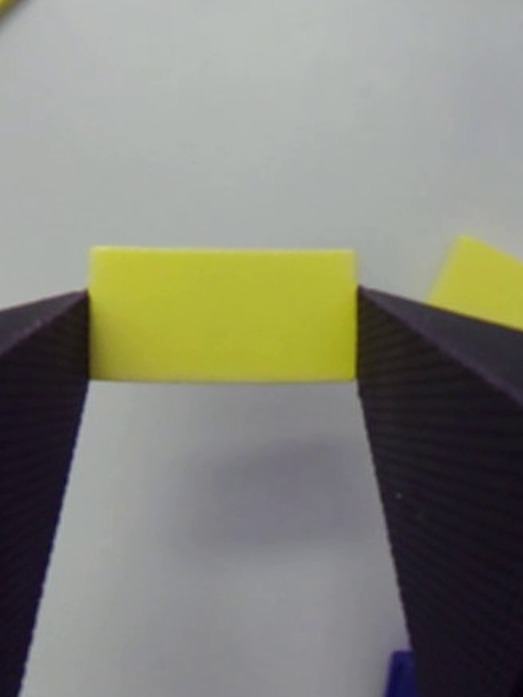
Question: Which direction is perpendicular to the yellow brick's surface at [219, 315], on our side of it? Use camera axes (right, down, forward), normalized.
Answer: [0.06, 0.14, -0.99]

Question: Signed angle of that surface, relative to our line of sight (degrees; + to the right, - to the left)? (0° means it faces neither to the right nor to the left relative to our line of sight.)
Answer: 0

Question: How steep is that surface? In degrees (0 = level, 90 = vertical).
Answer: 10 degrees.

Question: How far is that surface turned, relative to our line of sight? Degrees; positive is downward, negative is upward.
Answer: 5

